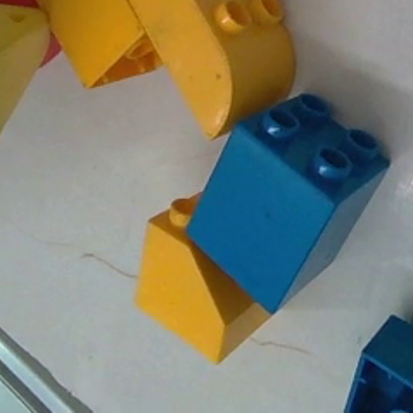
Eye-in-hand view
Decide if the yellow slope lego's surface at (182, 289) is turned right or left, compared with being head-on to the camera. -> Left.
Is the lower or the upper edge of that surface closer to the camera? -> Upper.
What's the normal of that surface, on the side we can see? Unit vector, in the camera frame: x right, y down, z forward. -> [-0.61, 0.33, -0.72]
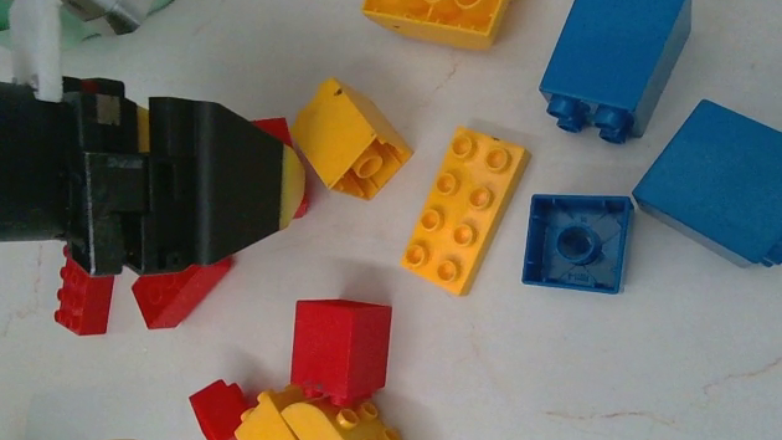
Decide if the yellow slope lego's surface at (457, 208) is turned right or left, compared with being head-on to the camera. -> Left.
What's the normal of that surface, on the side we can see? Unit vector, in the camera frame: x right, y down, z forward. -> [-0.51, -0.13, -0.85]
